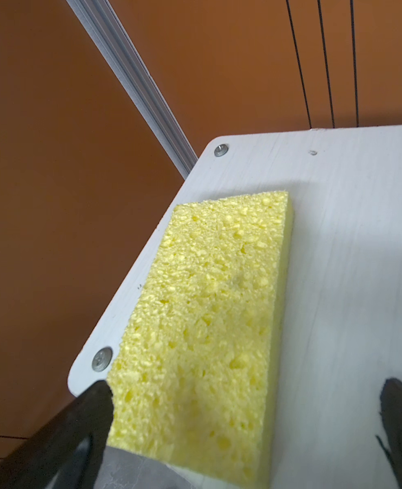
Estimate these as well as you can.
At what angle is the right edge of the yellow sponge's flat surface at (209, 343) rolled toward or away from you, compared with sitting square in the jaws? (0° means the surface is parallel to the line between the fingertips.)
toward me by 20 degrees
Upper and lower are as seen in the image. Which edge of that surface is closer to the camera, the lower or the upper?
the lower edge
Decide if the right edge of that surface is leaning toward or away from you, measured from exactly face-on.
toward me
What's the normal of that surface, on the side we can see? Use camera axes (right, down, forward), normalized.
(-0.46, -0.55, -0.69)
